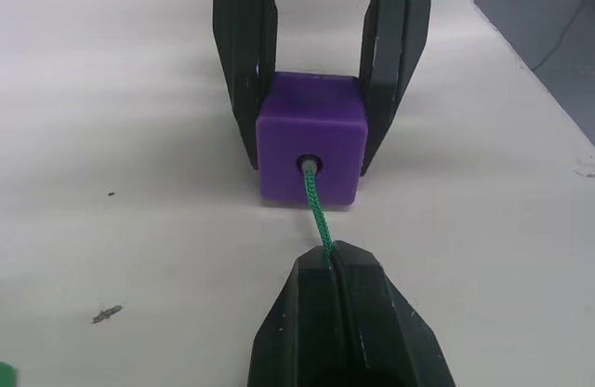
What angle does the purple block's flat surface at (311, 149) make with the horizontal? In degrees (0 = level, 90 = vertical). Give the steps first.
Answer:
Normal (right, down, forward): x=-0.06, y=0.61, z=-0.79
Up: x=0.00, y=-0.66, z=-0.75
Result: 79 degrees.
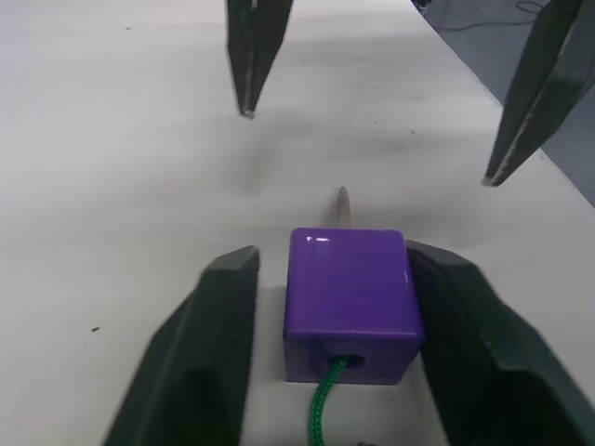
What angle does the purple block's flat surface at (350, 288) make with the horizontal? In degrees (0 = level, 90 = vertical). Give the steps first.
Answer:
Normal (right, down, forward): x=-0.02, y=-0.67, z=-0.74
Up: x=0.01, y=-0.66, z=-0.75
Result: 1 degree.
